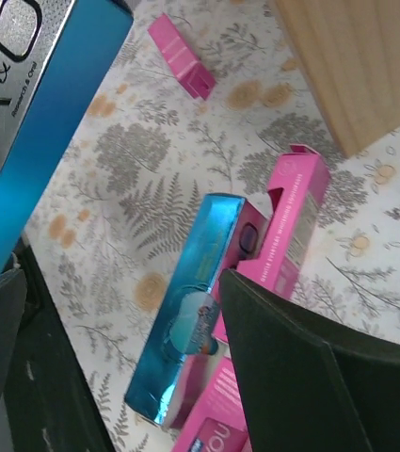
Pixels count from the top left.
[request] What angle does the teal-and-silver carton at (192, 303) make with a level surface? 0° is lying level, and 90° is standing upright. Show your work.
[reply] Ends: lower (146, 419); upper (235, 195)
Axis, upper to lower (right, down, forward): (-0.36, 0.90, -0.25)
Up: (-0.50, -0.41, -0.77)
Result: 0°
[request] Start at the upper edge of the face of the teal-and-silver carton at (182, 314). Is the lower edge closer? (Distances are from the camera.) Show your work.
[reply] Normal (right, down, forward): (-0.47, -0.40, -0.79)
Result: Yes
